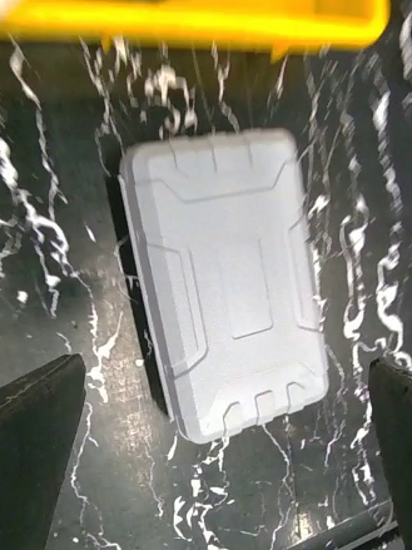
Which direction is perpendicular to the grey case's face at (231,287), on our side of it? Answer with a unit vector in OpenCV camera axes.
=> x=0.37, y=0.05, z=-0.93
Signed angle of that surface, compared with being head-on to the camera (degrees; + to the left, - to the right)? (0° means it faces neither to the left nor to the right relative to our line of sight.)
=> -25
